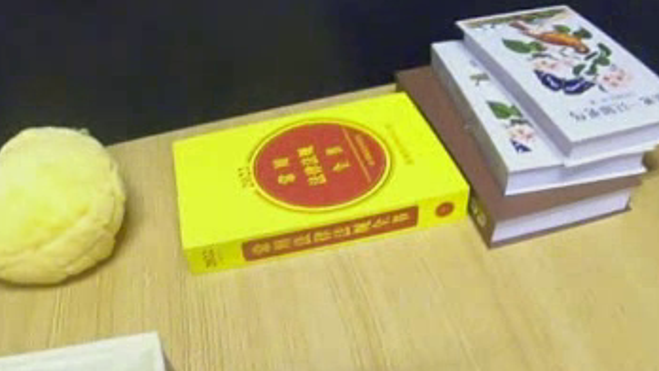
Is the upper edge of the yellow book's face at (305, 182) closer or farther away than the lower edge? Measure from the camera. Farther away.
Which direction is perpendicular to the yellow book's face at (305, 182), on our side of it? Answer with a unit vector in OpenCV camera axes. (-0.07, -0.75, -0.66)
